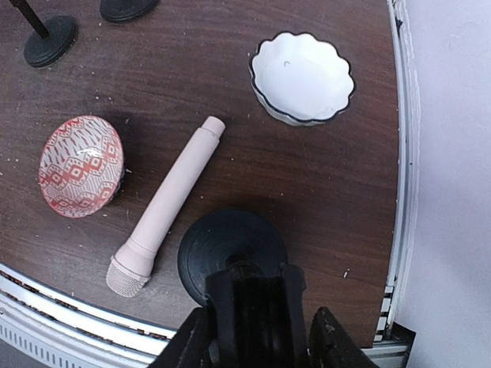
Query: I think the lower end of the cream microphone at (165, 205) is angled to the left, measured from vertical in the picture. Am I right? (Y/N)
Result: Y
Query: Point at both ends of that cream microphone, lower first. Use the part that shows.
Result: (117, 293) and (218, 119)
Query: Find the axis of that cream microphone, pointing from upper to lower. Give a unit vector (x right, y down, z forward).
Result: x=-0.46, y=0.85, z=-0.26
